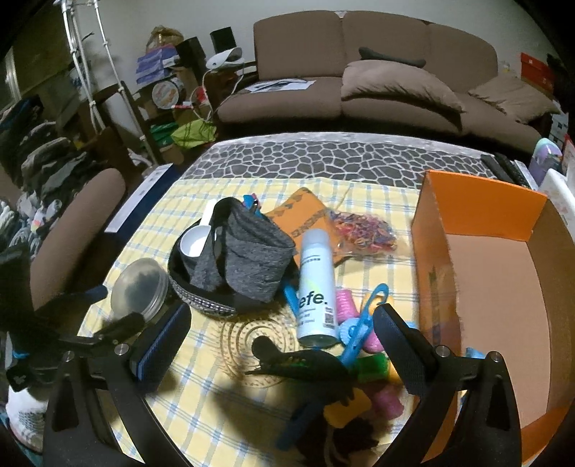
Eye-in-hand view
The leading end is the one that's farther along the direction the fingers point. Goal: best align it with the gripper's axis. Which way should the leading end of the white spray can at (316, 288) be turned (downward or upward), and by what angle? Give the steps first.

Ends: upper (314, 229); lower (317, 348)
Axis, lower to upper (right, down, forward): (0.05, -0.68, 0.73)
Fingers: (-0.02, -0.23, 0.97)
Result: Turn it 30° down.

